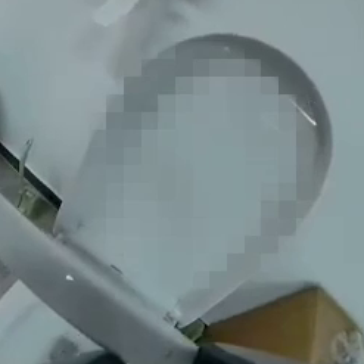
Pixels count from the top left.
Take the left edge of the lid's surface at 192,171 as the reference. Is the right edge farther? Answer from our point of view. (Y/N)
N
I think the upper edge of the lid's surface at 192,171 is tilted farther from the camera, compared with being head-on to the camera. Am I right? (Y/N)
N
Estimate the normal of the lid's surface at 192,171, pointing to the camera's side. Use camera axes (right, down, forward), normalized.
x=-0.27, y=0.29, z=-0.92
